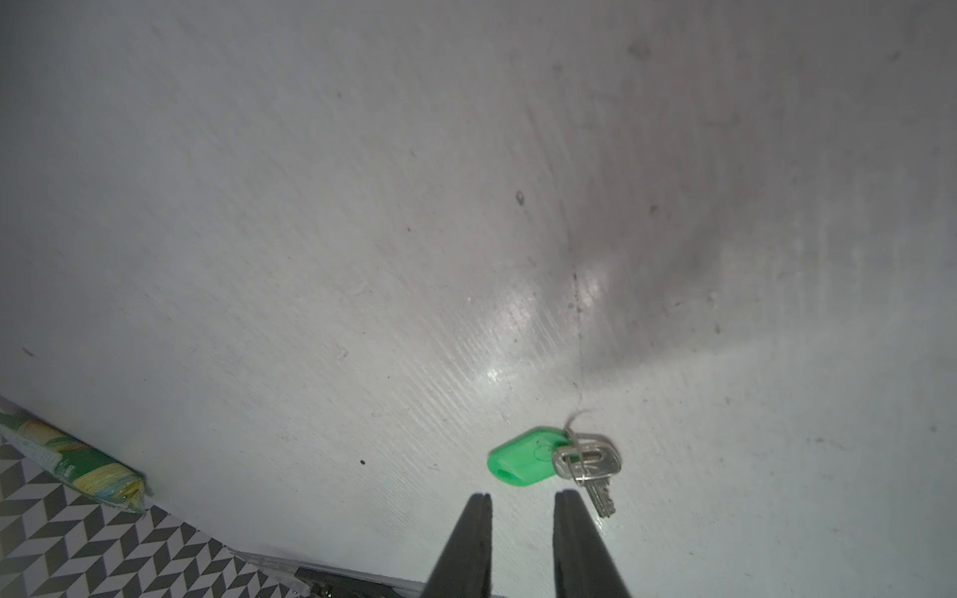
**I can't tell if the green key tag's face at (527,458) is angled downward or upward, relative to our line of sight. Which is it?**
down

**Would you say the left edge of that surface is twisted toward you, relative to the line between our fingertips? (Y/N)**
N

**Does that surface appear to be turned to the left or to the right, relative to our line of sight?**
left

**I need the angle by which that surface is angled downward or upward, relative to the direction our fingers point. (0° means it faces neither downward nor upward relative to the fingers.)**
13° down

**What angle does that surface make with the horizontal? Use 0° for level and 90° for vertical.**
2°

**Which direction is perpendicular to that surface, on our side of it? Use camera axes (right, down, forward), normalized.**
[-0.28, 0.59, -0.75]

